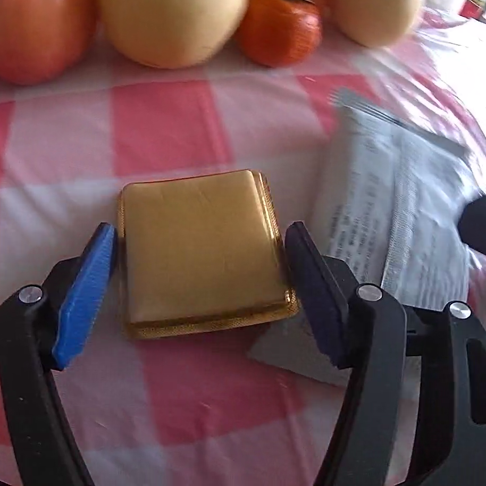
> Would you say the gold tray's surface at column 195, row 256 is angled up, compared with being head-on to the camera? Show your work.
Normal (right, down, forward): (0.03, -0.34, -0.94)
Result: Yes.
